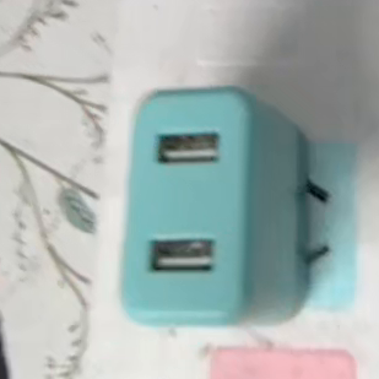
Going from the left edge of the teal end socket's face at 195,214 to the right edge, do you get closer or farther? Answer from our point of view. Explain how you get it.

Normal (right, down, forward): x=-0.35, y=-0.09, z=-0.93
Result: Closer.

